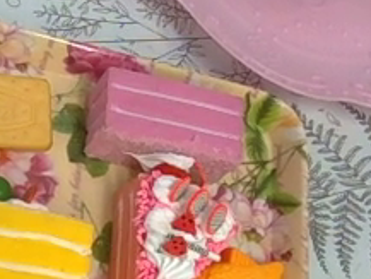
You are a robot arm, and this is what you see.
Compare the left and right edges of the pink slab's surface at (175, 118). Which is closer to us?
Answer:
The left edge
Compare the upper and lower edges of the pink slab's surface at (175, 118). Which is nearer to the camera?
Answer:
The lower edge
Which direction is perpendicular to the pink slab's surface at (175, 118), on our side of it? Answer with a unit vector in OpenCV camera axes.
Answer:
[0.40, -0.38, -0.83]
